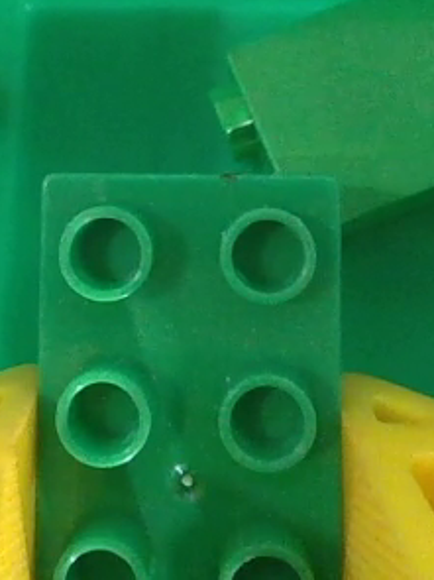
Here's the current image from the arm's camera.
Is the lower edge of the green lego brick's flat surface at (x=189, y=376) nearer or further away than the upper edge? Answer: further away
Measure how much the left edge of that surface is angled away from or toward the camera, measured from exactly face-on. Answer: 2 degrees away from the camera
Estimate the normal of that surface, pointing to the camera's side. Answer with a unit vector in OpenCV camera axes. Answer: [0.00, 0.14, -0.99]
